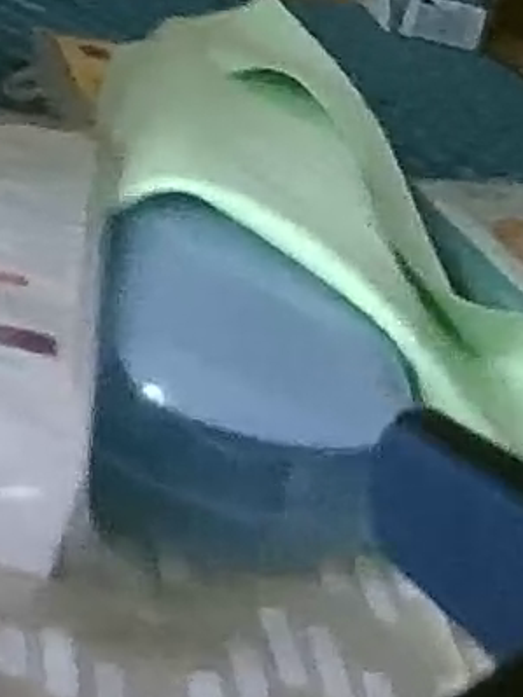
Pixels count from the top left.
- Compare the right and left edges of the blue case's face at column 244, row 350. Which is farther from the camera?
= right
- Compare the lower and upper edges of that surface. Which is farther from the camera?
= upper
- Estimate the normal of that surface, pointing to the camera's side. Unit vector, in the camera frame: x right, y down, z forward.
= (0.32, -0.77, -0.55)
